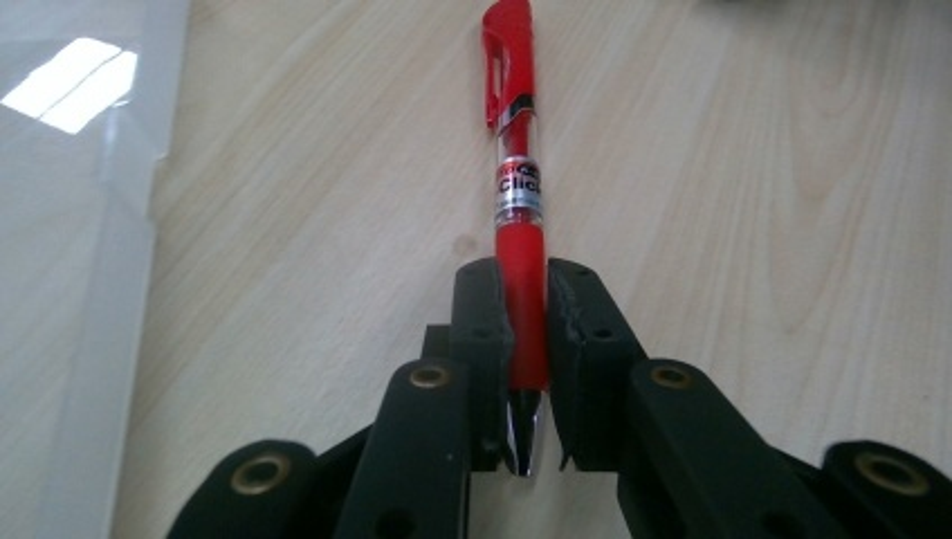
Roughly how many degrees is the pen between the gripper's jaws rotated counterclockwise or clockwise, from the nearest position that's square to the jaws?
CCW by 3 deg.

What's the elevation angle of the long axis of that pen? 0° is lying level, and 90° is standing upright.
2 deg.

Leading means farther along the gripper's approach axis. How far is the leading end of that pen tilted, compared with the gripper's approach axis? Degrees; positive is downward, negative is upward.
-49

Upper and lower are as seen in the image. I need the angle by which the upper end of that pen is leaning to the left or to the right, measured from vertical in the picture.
Left by 5 deg.

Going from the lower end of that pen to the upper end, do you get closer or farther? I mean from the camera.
Farther.

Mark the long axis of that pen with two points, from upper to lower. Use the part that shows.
(501, 0) and (538, 474)

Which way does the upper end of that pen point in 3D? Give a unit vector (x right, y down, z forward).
x=-0.04, y=-0.92, z=0.39

